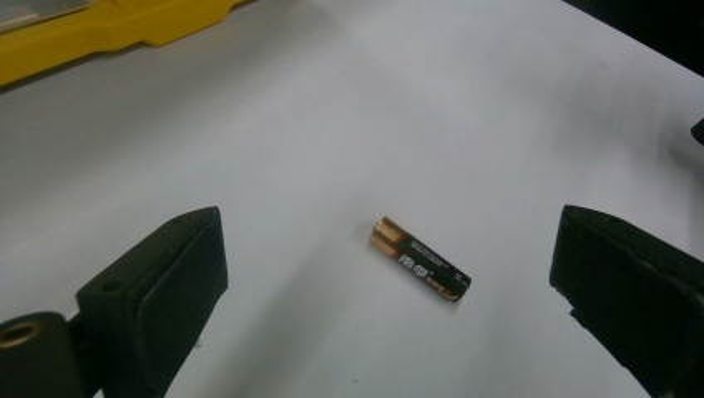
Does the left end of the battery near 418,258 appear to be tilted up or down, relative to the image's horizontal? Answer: up
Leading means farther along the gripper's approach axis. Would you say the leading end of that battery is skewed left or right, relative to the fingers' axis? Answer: left
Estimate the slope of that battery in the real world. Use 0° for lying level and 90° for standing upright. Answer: 2°
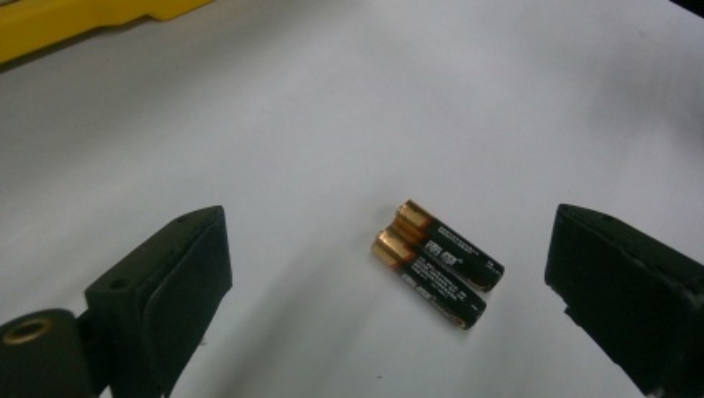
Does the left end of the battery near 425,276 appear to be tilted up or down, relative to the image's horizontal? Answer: up
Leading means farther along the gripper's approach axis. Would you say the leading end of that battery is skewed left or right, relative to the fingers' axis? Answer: left
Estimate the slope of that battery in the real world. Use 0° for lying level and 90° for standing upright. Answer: 4°
